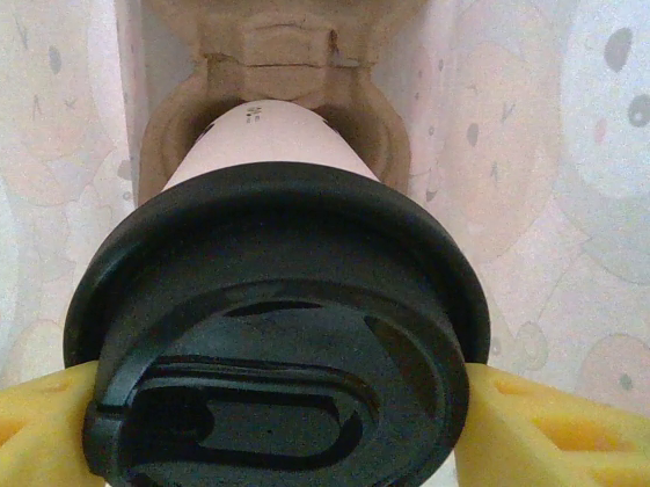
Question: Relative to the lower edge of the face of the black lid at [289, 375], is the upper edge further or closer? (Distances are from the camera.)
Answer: Closer.

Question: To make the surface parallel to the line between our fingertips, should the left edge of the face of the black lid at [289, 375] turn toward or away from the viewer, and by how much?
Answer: Turn it 3 deg away from the viewer.

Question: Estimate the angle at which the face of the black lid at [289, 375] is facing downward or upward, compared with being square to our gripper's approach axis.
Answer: 1 deg downward.

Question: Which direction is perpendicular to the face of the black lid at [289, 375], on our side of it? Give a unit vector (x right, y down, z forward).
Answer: x=0.12, y=0.49, z=-0.86

